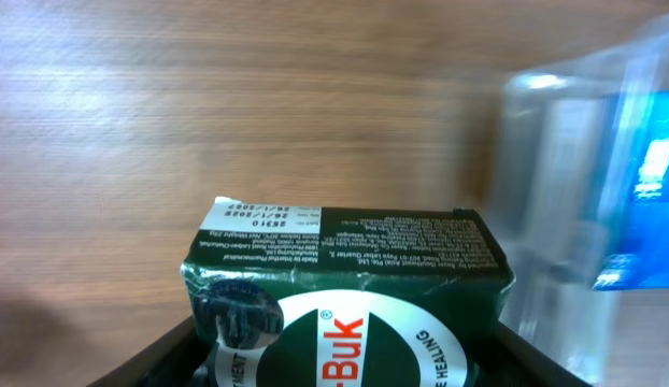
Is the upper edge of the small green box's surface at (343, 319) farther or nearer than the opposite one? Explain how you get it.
Normal (right, down, forward): (-0.01, 0.36, -0.93)
Result: Nearer
